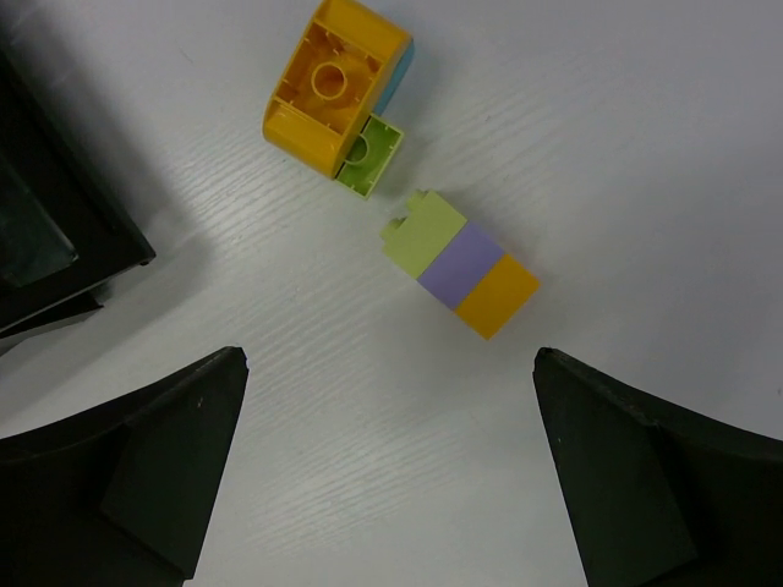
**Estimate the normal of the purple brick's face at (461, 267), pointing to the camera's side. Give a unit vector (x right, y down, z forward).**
(-0.10, 0.19, -0.98)

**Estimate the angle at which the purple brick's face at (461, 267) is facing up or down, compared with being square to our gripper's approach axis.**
Up by 38 degrees.

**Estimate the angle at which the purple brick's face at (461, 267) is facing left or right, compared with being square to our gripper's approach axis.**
Left by 6 degrees.

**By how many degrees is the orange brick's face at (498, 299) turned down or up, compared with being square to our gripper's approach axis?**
Up by 38 degrees.

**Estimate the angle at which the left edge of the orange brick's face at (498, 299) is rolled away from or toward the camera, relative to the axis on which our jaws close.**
Away by 4 degrees.

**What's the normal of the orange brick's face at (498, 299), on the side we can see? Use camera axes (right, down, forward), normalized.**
(-0.08, 0.19, -0.98)

